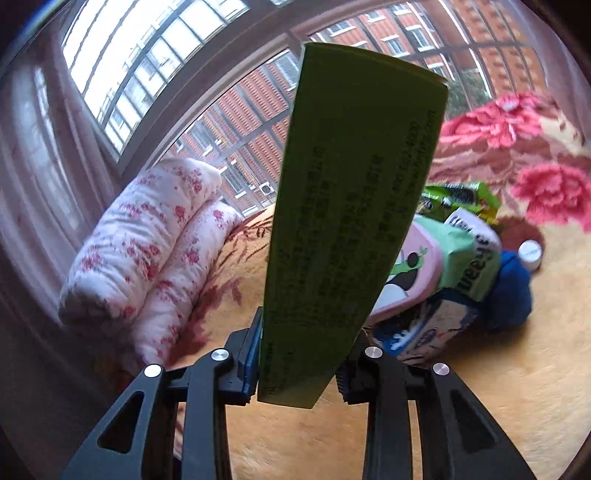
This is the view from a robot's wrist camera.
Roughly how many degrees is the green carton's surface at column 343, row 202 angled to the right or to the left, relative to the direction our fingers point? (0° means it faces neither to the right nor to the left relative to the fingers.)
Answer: 3° to the left
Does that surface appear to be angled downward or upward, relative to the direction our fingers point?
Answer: downward
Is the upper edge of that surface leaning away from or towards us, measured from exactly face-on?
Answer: towards us
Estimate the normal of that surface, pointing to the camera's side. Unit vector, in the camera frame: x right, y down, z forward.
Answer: x=-0.06, y=0.44, z=-0.89
